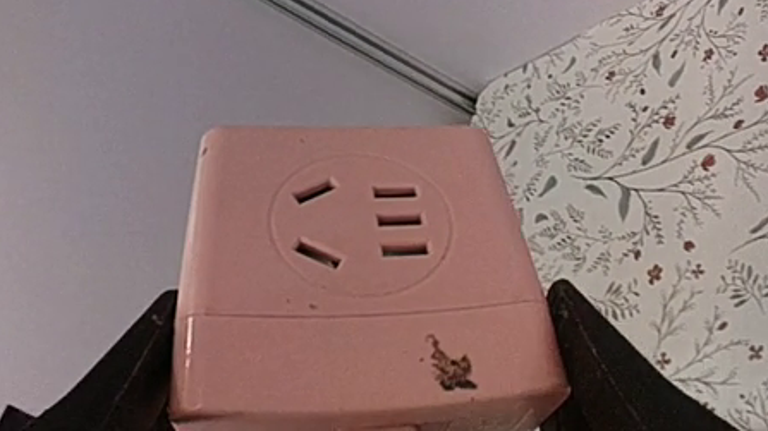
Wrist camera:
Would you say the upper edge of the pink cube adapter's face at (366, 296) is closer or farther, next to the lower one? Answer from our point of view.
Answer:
farther
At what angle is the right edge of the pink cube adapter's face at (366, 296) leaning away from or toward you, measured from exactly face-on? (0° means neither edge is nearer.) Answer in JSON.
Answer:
{"direction": "away", "degrees": 5}
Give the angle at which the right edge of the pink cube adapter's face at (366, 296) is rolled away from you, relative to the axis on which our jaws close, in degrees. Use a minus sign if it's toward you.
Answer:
5
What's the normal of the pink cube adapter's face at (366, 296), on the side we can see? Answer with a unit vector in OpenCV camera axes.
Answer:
x=0.10, y=-0.57, z=-0.82
